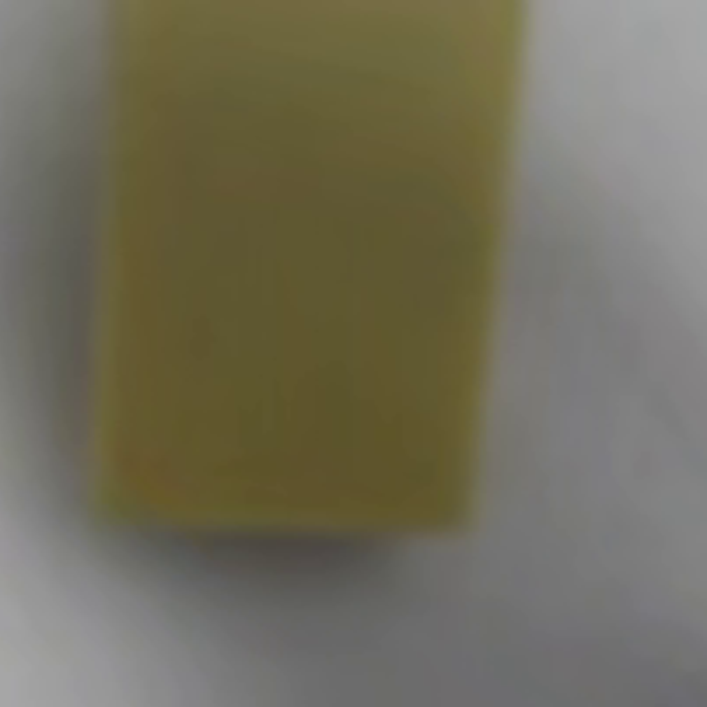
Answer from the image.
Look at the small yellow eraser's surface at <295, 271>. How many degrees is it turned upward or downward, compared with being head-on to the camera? downward by 5°
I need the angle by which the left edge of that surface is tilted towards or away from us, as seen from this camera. towards us by 7°
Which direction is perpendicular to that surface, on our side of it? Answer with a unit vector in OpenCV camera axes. (0.15, 0.13, -0.98)
